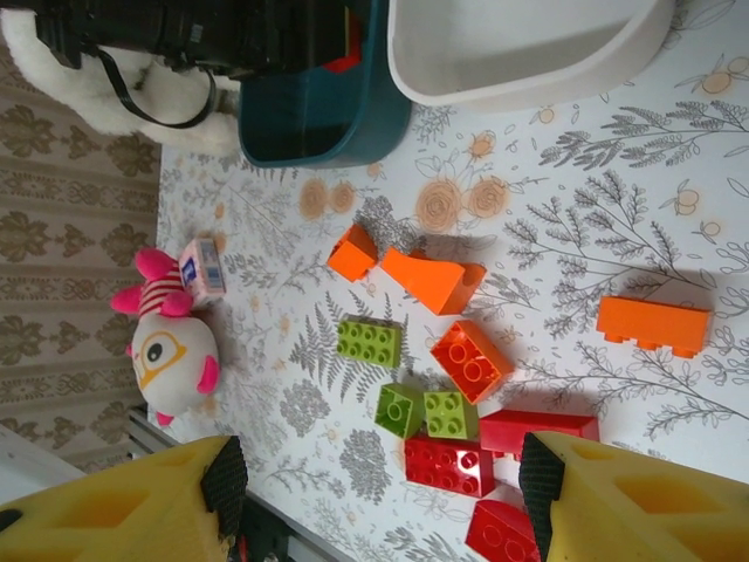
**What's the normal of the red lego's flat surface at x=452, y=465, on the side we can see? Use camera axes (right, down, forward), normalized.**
(-0.65, -0.02, -0.76)

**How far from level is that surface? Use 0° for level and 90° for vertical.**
1°

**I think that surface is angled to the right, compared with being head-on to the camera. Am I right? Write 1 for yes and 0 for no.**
0

